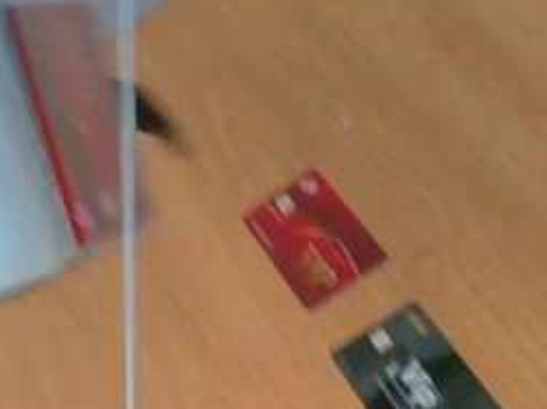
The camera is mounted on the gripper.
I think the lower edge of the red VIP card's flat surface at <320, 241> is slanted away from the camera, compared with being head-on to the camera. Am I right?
no
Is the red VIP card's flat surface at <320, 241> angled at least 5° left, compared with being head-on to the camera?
yes
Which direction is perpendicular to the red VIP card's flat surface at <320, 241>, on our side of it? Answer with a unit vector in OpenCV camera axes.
(-0.30, -0.55, -0.78)
